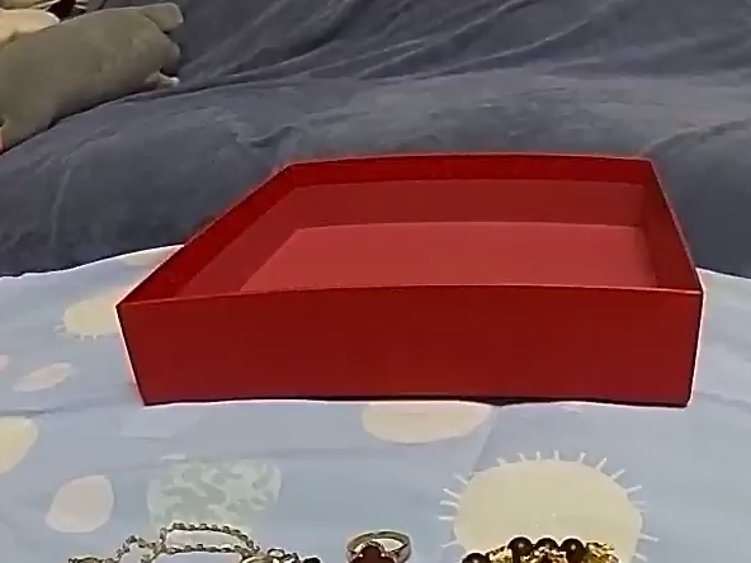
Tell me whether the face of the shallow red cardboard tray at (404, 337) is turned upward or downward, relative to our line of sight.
downward
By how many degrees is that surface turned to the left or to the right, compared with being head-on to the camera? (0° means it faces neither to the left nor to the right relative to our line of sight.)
12 degrees to the left
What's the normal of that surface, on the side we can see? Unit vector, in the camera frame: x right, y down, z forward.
x=-0.22, y=0.36, z=-0.91
